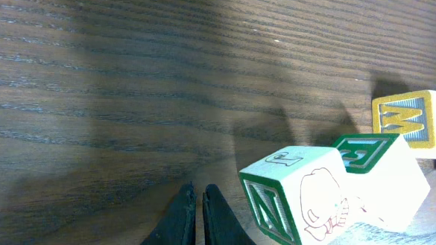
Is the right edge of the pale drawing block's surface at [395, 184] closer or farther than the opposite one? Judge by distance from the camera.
farther

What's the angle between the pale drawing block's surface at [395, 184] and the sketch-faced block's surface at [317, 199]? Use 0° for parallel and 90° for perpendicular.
1 deg

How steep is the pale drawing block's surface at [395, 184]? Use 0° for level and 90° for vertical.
1 deg

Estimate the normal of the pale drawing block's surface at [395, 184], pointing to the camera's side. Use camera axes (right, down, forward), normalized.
(0.42, -0.05, -0.91)

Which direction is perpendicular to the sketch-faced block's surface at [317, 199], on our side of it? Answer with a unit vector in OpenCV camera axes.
(0.41, -0.05, -0.91)

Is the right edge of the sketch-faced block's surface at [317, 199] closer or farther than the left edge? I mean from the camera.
farther

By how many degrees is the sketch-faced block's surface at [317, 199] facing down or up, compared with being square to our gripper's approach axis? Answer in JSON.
{"direction": "up", "degrees": 32}

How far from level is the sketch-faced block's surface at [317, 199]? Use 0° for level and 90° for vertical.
1 deg

